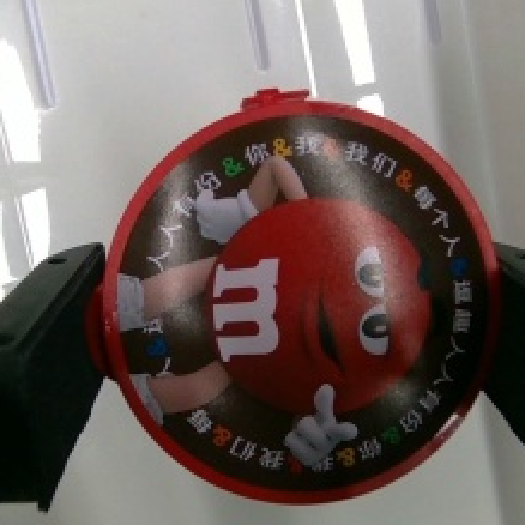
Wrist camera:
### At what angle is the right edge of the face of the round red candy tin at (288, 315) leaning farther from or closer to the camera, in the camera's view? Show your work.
Normal (right, down, forward): x=0.03, y=0.11, z=-0.99
Result: Farther by 5°

